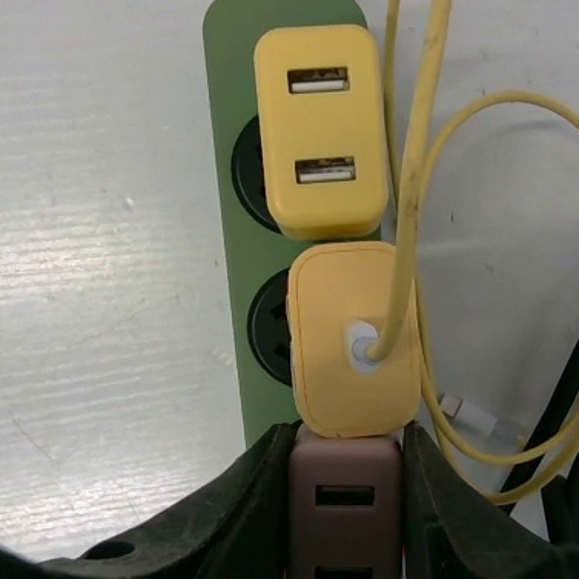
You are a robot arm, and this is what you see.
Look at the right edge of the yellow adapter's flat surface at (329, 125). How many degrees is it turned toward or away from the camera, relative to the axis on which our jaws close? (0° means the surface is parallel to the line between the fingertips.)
Away by 3°.
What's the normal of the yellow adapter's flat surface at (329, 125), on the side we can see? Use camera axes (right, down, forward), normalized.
x=-0.09, y=0.00, z=-1.00
